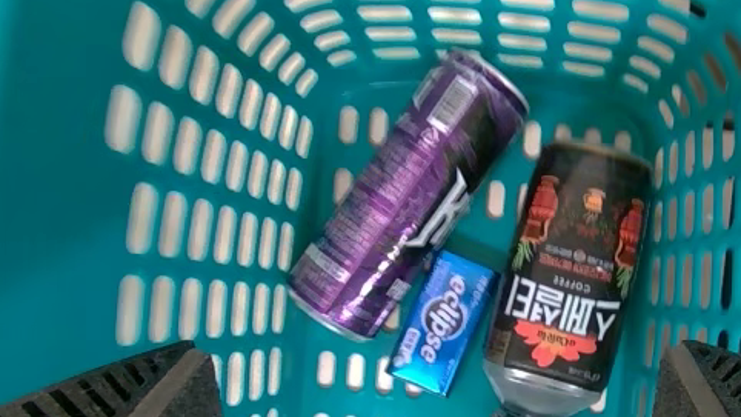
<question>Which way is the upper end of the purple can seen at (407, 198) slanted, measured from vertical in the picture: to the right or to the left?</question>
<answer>To the right</answer>
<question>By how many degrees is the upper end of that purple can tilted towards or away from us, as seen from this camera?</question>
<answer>0 degrees</answer>
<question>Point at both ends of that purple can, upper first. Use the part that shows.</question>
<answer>(495, 69) and (323, 324)</answer>
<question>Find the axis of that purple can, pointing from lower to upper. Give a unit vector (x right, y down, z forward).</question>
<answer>(0.56, -0.83, -0.04)</answer>
